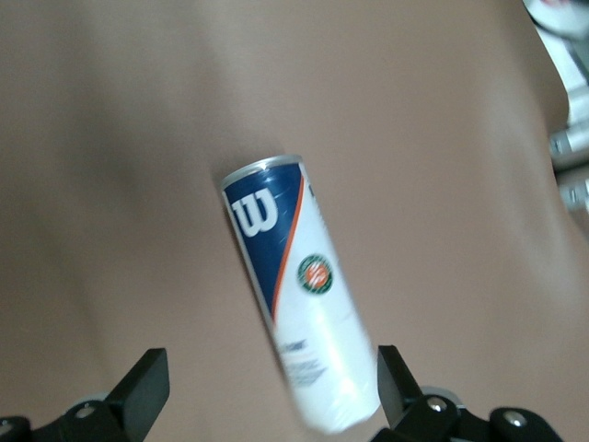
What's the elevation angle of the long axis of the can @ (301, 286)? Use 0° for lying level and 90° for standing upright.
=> 7 degrees
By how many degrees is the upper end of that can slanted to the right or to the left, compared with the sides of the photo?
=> 20 degrees to the left
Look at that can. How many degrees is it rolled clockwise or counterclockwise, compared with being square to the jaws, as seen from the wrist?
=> 19 degrees counterclockwise
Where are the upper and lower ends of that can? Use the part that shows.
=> (256, 161) and (351, 427)
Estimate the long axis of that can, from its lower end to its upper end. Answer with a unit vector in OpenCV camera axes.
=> [-0.33, -0.94, -0.06]
